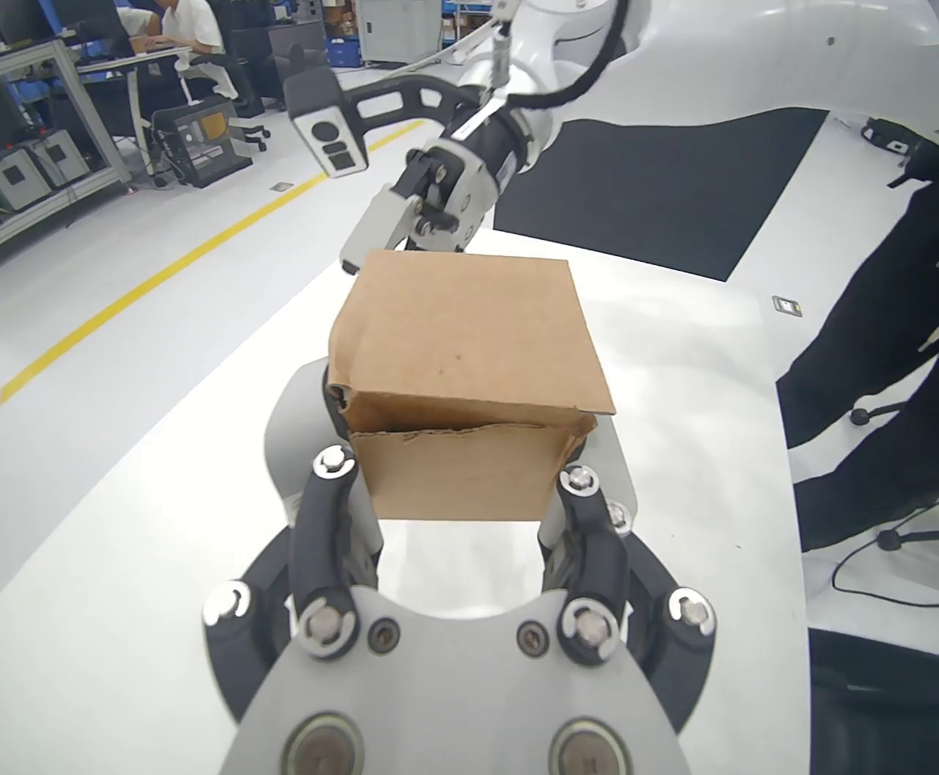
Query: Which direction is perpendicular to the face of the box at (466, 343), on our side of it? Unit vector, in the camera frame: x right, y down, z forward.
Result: [0.08, -0.67, -0.74]
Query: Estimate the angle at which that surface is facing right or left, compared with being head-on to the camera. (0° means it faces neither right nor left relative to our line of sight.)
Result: Right by 6 degrees.
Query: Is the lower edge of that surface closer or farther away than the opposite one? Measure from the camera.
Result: Closer.
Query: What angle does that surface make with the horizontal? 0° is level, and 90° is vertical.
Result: 4 degrees.
